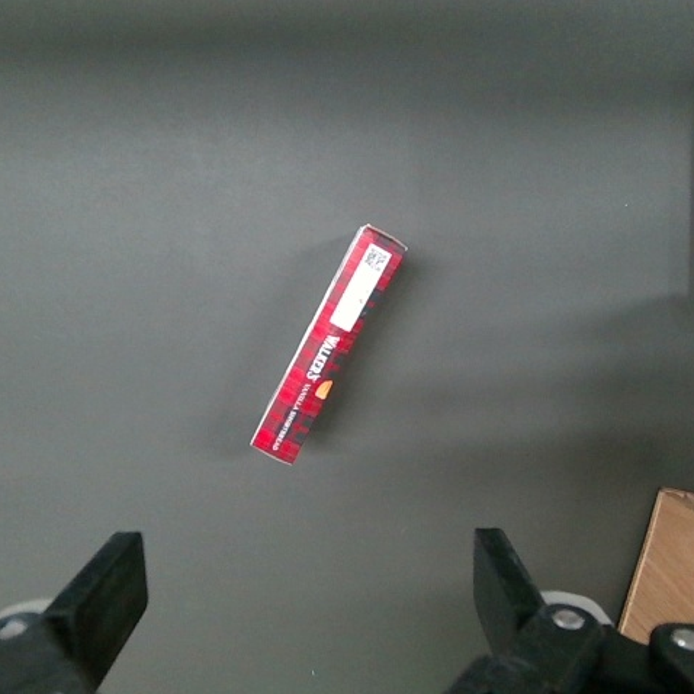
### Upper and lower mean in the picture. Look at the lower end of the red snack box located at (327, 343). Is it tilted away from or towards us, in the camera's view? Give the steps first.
Ends: lower (269, 454); upper (385, 232)
Axis, upper to lower (right, down, forward): (-0.46, 0.87, 0.19)
Result: Away from us

